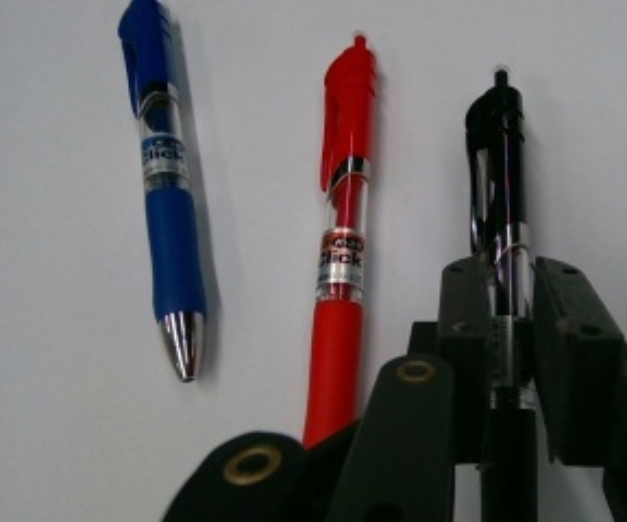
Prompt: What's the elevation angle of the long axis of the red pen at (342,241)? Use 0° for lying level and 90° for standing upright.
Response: 0°.

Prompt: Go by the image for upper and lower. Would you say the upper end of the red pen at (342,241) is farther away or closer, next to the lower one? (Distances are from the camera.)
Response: Farther away.

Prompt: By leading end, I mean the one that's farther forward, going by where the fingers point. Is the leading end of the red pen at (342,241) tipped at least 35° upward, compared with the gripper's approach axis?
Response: Yes.

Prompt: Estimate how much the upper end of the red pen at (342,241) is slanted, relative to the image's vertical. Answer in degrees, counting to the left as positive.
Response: -3

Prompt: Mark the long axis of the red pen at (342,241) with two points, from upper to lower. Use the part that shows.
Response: (352,34) and (333,444)

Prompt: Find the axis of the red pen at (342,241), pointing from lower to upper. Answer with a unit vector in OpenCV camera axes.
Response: x=0.06, y=-0.91, z=0.41

